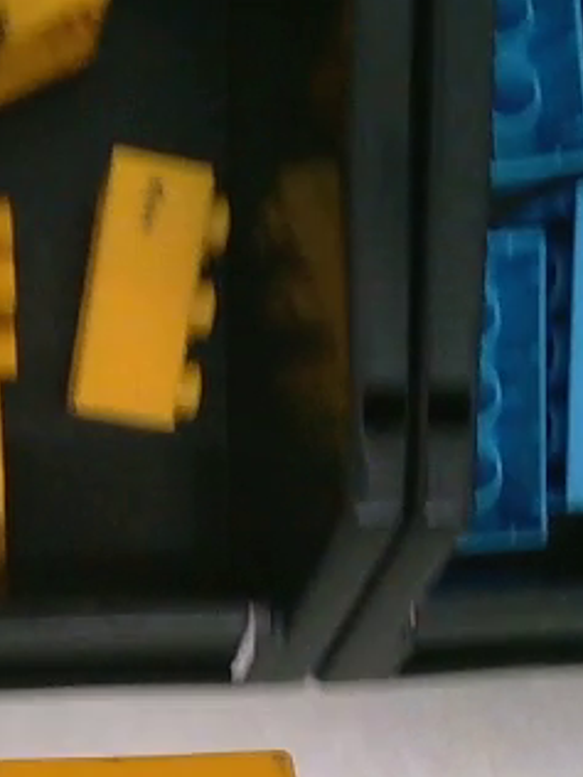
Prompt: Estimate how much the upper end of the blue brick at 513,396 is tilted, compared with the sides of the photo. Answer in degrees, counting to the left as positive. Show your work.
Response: Ends: upper 519,230; lower 508,553
Result: -2

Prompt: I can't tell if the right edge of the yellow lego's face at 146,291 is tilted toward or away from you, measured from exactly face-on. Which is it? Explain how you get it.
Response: Normal (right, down, forward): (0.29, -0.04, -0.96)
Result: away

